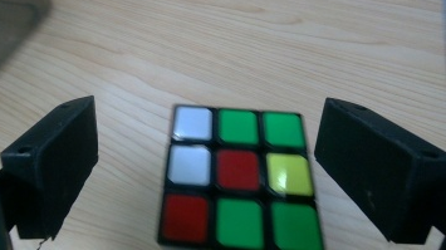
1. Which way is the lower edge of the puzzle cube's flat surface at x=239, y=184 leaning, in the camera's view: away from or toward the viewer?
toward the viewer
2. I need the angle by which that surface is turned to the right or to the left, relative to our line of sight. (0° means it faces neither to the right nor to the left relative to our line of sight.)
to the right by 10 degrees
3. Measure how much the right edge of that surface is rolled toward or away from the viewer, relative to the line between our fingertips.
toward the viewer by 2 degrees
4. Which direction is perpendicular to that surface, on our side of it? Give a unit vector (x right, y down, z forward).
[0.11, -0.48, -0.87]
